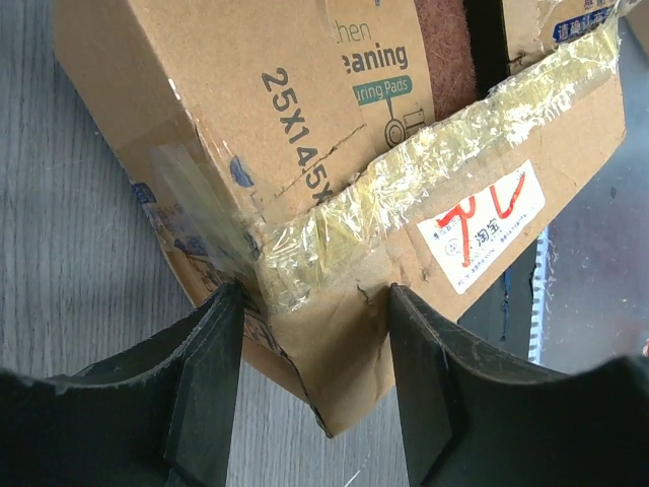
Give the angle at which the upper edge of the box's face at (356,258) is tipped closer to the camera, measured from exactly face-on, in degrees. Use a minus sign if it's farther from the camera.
6
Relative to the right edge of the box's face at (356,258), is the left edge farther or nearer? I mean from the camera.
Nearer
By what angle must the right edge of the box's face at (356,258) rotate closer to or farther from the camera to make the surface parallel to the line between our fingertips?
Turn it closer to the camera by 35 degrees
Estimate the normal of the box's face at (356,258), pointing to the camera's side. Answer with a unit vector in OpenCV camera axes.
x=0.58, y=0.04, z=-0.81
